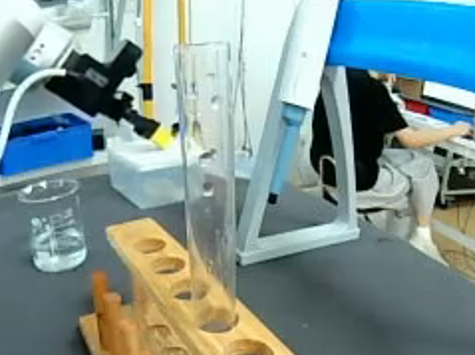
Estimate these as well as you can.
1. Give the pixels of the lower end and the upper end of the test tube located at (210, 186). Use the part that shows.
(215, 332) and (203, 43)
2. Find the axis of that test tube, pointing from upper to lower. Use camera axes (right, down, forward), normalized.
(0.00, 0.95, 0.31)
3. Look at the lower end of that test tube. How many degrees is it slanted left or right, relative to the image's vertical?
Right by 2°
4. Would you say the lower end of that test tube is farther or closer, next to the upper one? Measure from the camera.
Farther
